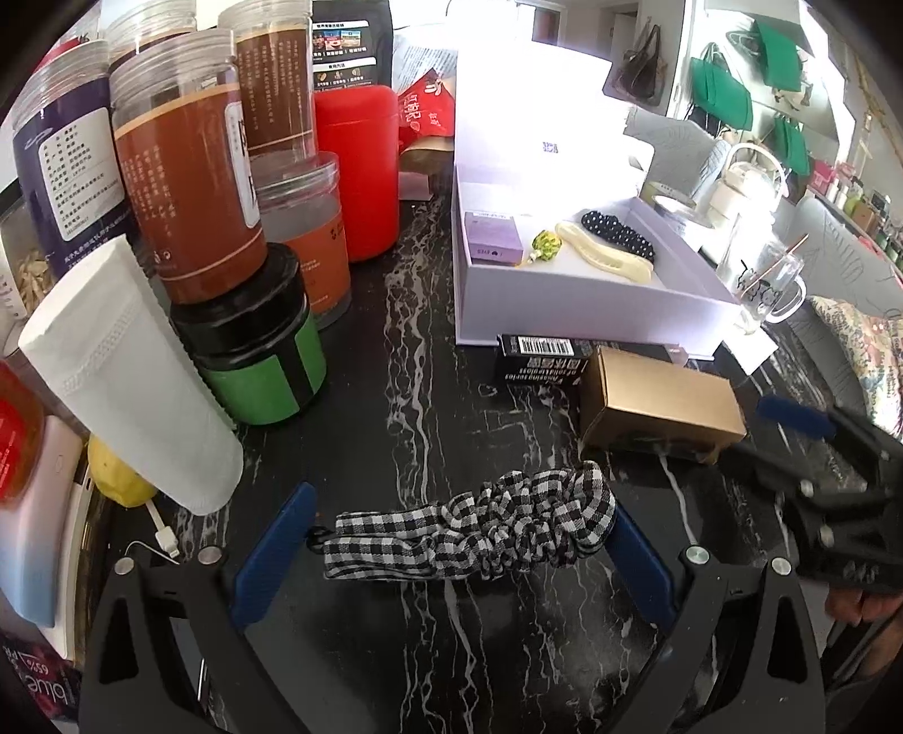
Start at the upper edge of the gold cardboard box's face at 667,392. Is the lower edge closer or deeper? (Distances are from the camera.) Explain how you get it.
Normal (right, down, forward): [0.06, -0.65, -0.75]
Result: Closer
